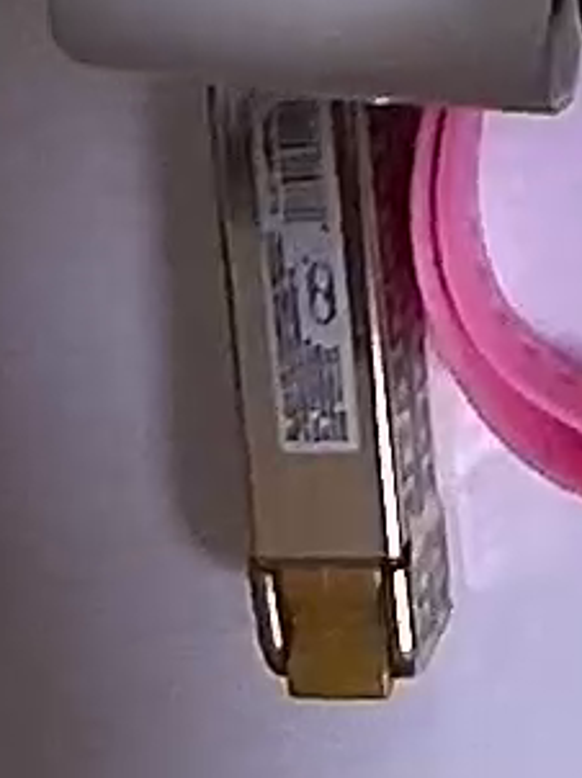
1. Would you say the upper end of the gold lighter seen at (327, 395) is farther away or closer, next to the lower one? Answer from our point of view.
Closer.
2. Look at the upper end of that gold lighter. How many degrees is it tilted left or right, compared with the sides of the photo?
Left by 5°.
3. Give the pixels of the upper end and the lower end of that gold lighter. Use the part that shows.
(302, 86) and (353, 699)
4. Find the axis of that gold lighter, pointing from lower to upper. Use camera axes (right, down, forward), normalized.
x=-0.08, y=-0.96, z=-0.28
